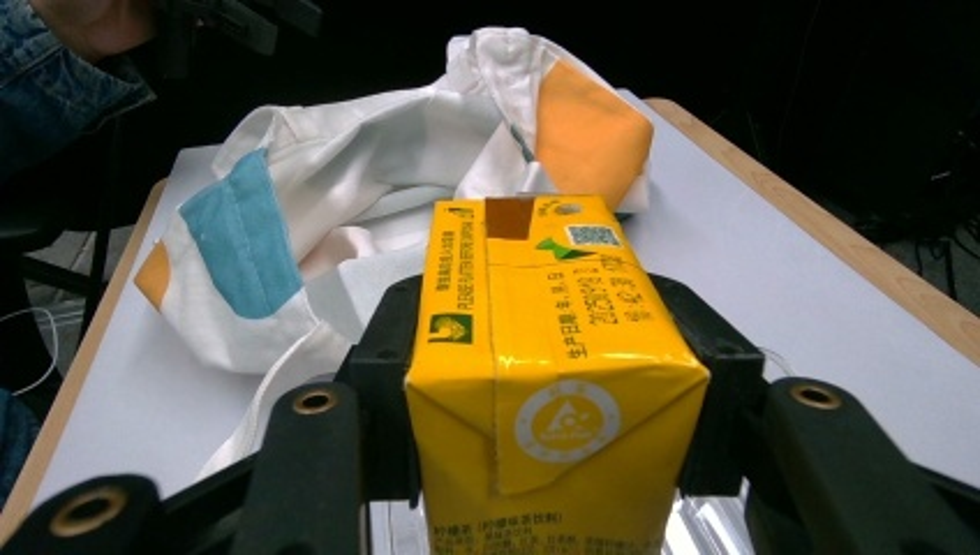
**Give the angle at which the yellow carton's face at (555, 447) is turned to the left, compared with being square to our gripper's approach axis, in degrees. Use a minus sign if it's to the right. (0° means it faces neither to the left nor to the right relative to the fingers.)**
-3

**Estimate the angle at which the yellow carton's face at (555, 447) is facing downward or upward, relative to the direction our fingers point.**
down by 8°

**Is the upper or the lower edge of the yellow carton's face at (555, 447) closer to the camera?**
upper

